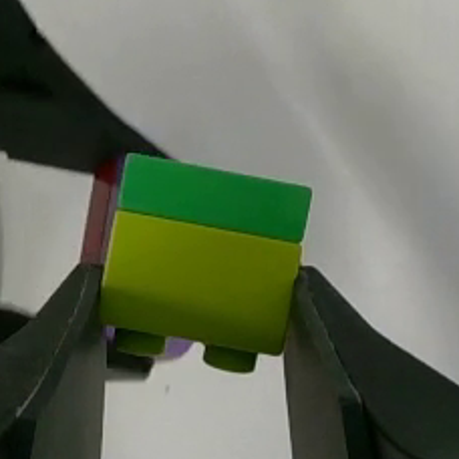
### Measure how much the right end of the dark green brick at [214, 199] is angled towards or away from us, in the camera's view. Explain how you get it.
Ends: right [307, 215]; left [121, 183]
Axis, left to right (right, down, forward): (0.98, 0.17, 0.05)
Result: 2° away

